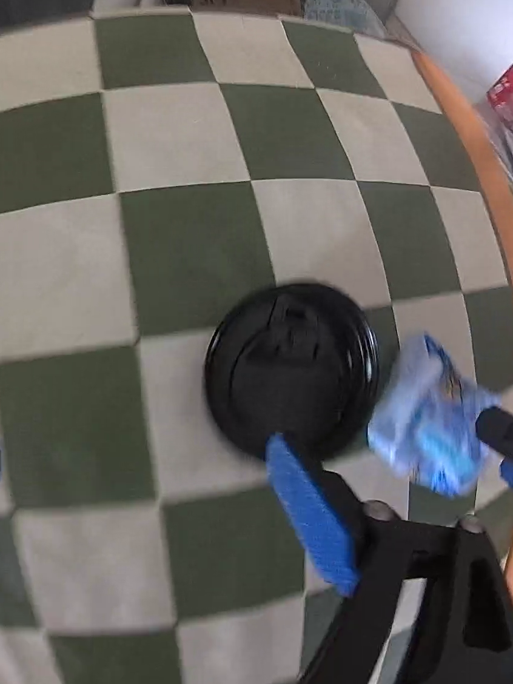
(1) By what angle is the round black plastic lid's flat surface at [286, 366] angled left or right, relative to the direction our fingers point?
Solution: 3° left
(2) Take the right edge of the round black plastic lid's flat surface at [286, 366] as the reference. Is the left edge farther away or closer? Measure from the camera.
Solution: closer
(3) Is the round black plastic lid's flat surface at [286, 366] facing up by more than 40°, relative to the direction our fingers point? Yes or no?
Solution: no
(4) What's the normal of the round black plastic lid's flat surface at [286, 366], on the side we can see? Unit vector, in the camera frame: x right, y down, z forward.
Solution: (0.30, -0.03, -0.95)
